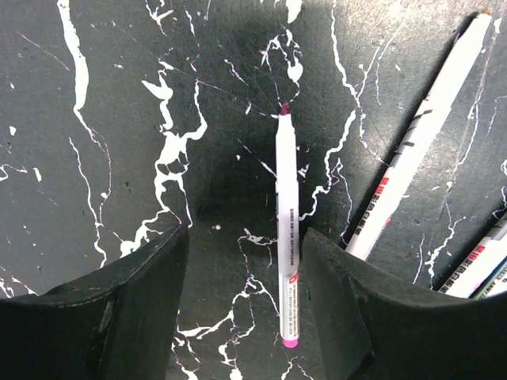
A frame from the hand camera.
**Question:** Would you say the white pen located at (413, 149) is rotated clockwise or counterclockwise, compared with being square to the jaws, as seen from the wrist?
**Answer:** Clockwise

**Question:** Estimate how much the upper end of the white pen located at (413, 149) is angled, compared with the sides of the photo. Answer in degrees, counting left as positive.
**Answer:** -28

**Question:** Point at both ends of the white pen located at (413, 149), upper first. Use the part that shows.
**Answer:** (486, 11) and (356, 256)

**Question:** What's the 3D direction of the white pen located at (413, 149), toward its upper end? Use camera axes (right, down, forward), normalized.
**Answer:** (0.29, -0.87, -0.39)

